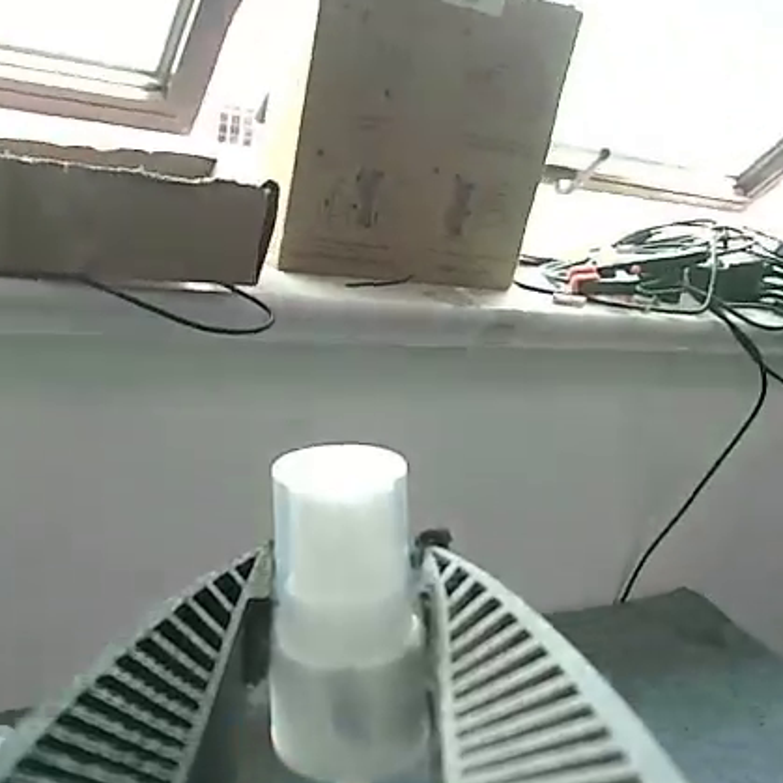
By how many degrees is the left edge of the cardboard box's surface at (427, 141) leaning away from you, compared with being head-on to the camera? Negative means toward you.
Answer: -28
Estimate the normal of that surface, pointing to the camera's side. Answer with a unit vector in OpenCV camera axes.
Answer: x=0.43, y=0.34, z=-0.83
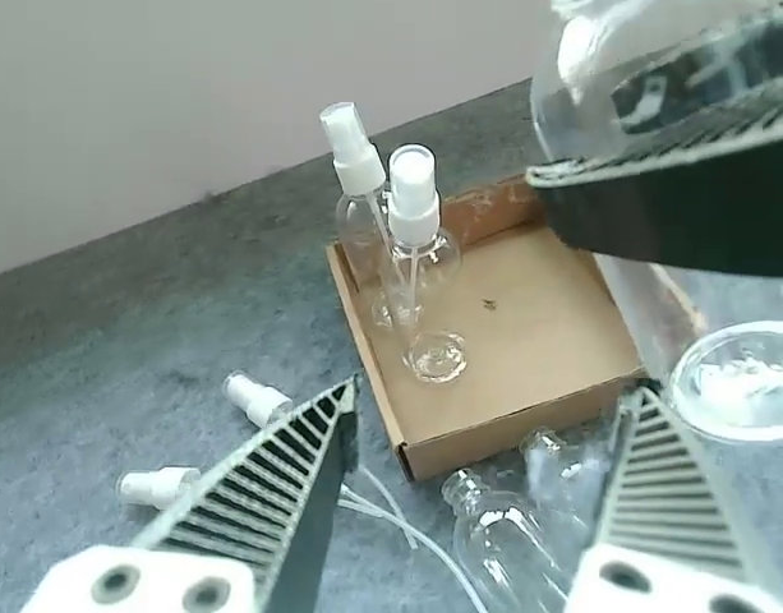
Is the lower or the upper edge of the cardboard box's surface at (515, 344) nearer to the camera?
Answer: lower
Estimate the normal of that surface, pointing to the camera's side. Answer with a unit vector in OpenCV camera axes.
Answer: x=-0.17, y=-0.64, z=-0.75
